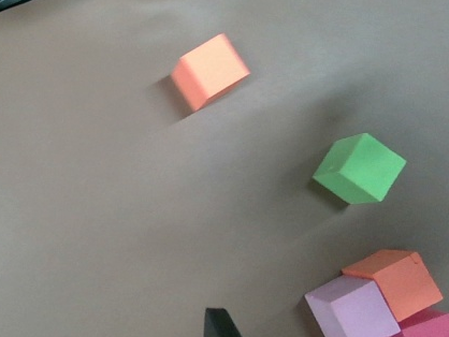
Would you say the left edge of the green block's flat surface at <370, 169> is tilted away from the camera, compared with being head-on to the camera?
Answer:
No
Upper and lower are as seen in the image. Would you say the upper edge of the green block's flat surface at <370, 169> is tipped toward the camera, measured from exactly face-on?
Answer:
No
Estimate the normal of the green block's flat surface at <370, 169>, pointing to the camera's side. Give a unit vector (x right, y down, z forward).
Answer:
(0.28, -0.15, -0.95)
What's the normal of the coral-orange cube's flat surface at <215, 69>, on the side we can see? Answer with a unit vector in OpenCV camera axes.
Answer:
(0.28, -0.10, -0.95)
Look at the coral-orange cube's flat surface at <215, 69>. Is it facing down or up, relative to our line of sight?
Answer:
Up
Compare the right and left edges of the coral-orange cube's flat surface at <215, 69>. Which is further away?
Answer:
The right edge
